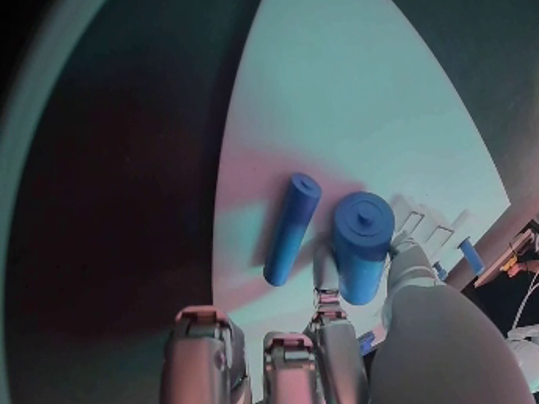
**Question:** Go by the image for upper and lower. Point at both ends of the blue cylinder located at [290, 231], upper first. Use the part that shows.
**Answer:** [309, 177] and [272, 285]

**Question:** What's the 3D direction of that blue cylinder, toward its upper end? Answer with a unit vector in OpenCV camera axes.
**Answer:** [0.27, -0.81, -0.53]

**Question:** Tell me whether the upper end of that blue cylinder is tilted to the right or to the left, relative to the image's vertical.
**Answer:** Right.

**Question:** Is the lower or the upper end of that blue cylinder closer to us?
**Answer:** Upper.

